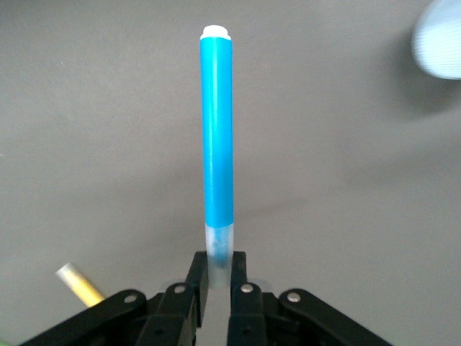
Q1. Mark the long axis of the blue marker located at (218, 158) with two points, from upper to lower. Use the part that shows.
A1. (216, 25) and (219, 285)

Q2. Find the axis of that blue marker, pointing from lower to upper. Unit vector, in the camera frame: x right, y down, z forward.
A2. x=0.00, y=-0.96, z=-0.29

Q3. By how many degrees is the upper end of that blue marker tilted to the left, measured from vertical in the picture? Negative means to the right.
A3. 1

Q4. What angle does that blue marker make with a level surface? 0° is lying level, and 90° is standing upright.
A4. 2°

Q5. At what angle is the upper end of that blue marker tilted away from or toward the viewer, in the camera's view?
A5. toward by 17°

